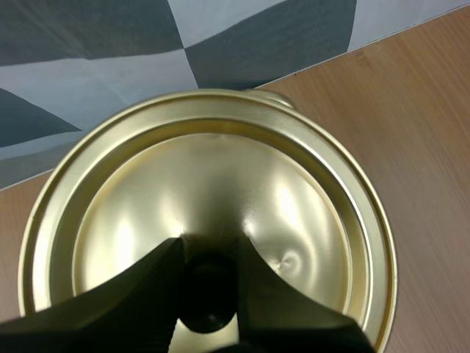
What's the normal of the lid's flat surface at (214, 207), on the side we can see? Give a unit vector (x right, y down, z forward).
[-0.01, -0.08, -1.00]

